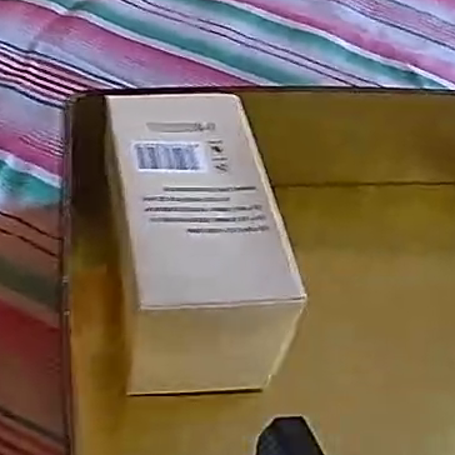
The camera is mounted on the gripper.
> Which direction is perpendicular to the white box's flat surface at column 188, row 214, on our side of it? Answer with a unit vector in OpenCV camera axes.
x=0.19, y=-0.67, z=-0.72
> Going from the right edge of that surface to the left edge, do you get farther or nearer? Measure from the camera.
nearer
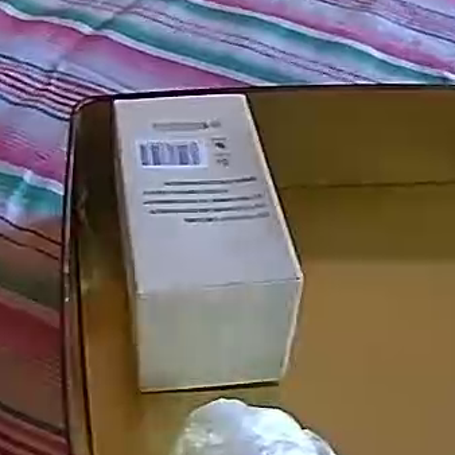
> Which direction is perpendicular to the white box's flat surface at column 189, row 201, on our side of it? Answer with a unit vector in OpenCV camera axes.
x=0.08, y=-0.73, z=-0.67
